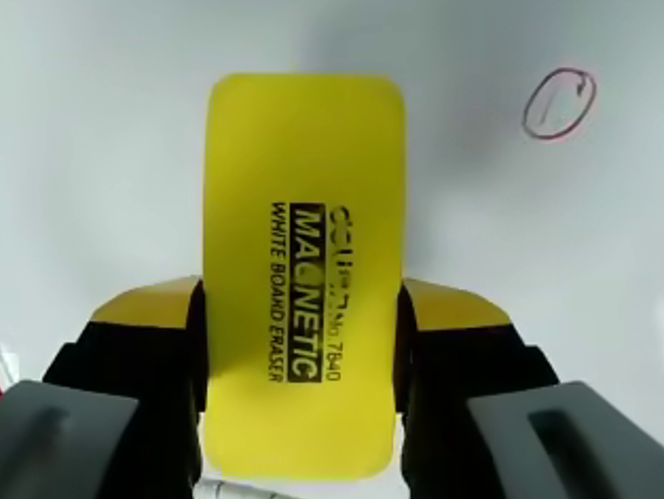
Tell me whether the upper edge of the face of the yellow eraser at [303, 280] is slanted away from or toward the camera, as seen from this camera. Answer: Toward.
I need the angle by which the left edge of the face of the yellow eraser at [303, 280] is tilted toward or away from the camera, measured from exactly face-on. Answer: 1 deg toward.
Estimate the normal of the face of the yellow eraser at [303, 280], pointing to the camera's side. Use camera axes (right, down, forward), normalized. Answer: [0.08, 0.12, -0.99]
